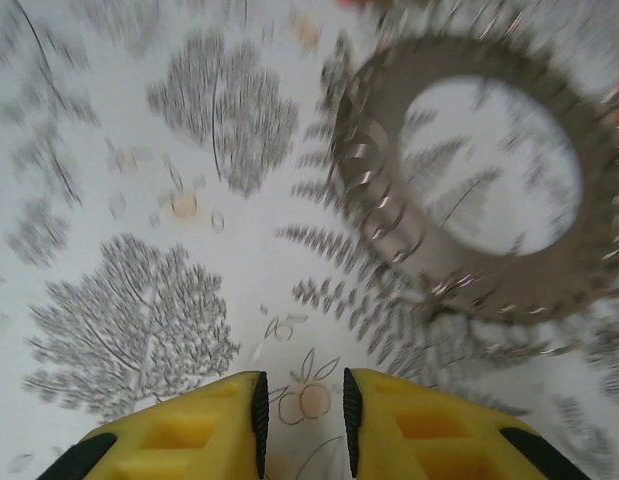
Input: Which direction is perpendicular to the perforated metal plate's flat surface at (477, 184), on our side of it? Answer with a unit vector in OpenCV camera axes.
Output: x=0.19, y=-0.31, z=-0.93
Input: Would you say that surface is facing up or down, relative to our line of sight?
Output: Up
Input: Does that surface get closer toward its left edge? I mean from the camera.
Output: Yes
